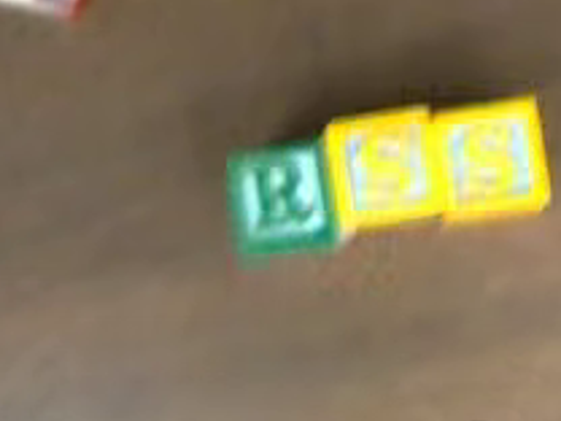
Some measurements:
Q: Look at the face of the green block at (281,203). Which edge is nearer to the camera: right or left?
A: right
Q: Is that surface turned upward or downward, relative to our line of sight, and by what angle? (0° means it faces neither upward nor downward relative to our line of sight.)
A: 0°
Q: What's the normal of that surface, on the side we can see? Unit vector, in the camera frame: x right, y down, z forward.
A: x=-0.24, y=0.01, z=-0.97
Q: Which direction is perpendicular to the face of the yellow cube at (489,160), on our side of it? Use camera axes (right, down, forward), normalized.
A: x=-0.23, y=0.05, z=-0.97
